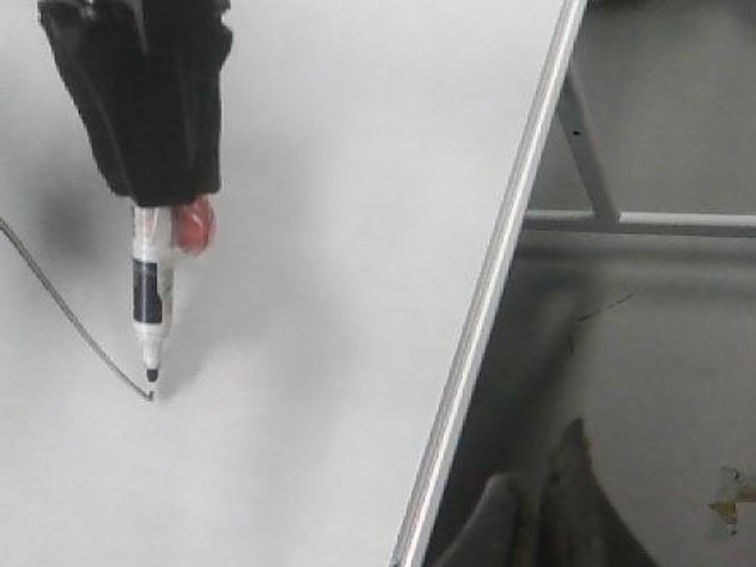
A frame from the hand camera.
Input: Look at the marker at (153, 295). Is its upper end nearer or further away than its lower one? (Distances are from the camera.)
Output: Nearer
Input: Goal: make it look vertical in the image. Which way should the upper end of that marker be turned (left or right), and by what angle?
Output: Turn it left by 1 deg
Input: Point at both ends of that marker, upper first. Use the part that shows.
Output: (153, 206) and (151, 383)
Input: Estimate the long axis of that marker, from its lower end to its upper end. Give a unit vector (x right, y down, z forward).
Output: (0.15, -0.87, -0.48)
